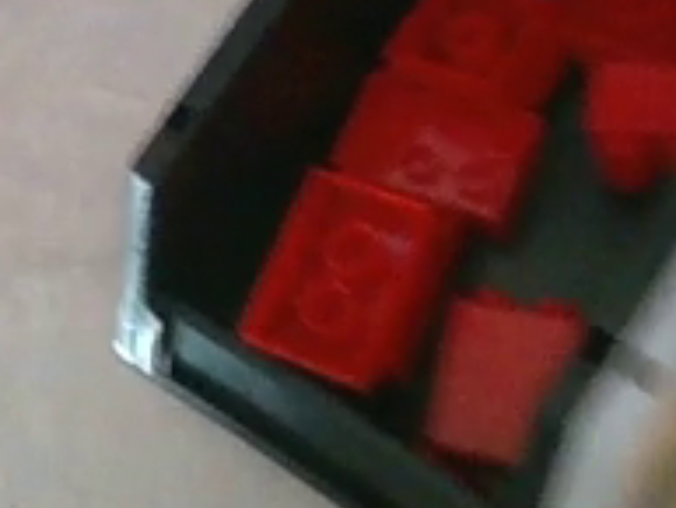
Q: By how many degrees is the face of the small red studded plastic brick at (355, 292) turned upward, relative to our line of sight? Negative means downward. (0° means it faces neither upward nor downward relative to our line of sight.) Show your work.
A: Normal (right, down, forward): (-0.21, -0.30, -0.93)
Result: 16
